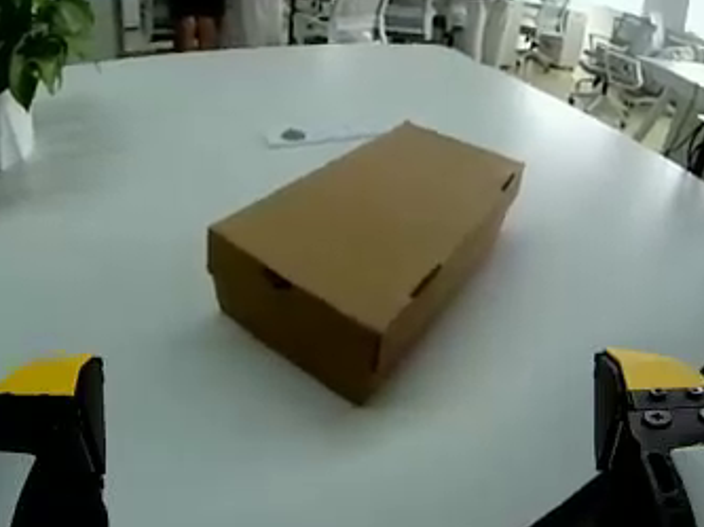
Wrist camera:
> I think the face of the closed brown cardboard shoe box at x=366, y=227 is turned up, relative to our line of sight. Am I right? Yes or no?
Yes.
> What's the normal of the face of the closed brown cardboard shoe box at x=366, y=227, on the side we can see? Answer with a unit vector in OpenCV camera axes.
x=0.08, y=-0.75, z=-0.65
